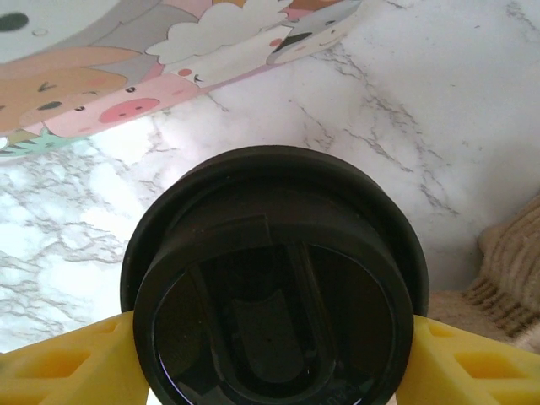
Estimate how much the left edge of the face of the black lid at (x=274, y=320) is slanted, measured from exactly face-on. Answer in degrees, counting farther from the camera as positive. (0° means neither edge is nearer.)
0
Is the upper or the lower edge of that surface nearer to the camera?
The upper edge
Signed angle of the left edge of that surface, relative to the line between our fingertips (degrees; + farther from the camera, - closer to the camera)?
0
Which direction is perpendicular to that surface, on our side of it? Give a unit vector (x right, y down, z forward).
(-0.01, 0.27, -0.96)
